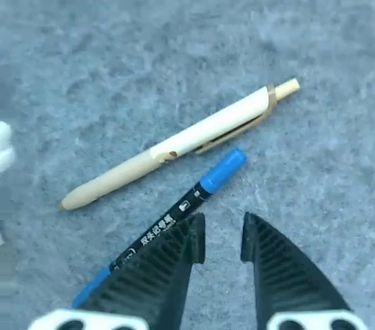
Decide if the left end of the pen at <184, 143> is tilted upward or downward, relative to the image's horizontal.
down
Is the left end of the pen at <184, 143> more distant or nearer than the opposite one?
more distant
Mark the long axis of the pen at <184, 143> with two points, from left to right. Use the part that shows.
<60, 206> and <298, 84>
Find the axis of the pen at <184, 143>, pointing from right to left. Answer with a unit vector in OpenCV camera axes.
(-0.84, 0.42, 0.35)
